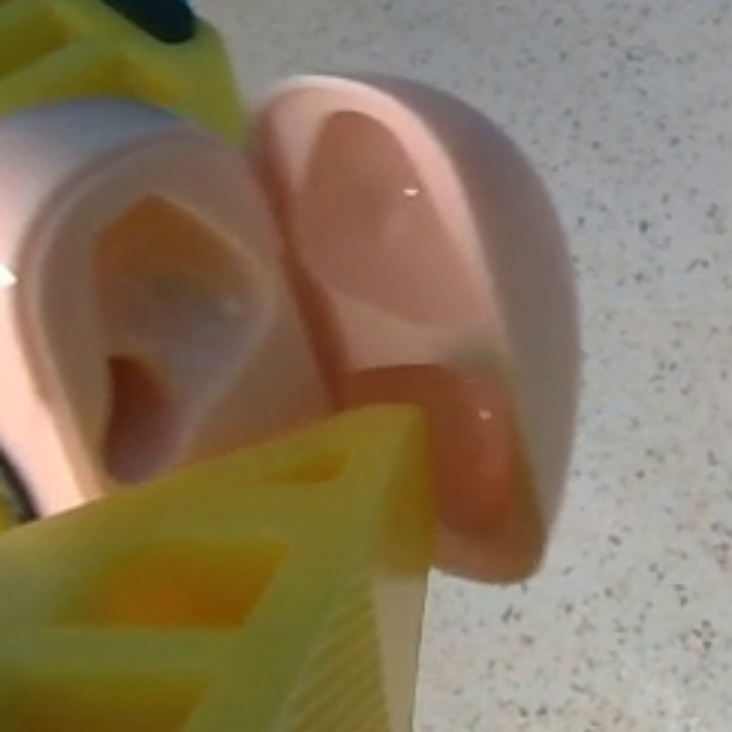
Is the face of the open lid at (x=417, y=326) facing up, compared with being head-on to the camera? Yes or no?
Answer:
No.
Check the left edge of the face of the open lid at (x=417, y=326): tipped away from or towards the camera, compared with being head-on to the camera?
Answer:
Away from the camera.
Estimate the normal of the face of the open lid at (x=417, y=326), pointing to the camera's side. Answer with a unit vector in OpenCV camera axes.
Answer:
(-0.63, 0.37, -0.68)
